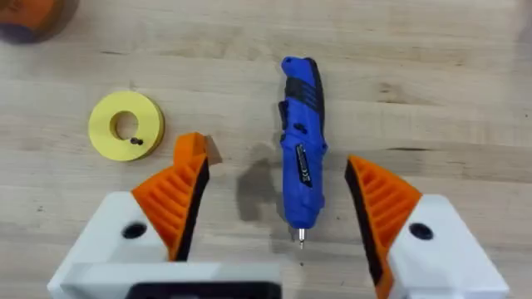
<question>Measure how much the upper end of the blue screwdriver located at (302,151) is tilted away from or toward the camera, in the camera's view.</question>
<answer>Away by 7°</answer>
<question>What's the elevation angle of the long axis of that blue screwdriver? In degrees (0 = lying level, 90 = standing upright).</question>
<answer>3°</answer>
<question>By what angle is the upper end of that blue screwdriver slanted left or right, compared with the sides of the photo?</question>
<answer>0°</answer>
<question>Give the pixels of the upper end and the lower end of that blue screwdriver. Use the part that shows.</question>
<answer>(302,56) and (302,248)</answer>
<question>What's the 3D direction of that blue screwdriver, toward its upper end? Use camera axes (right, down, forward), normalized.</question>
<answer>(0.02, -0.99, 0.12)</answer>
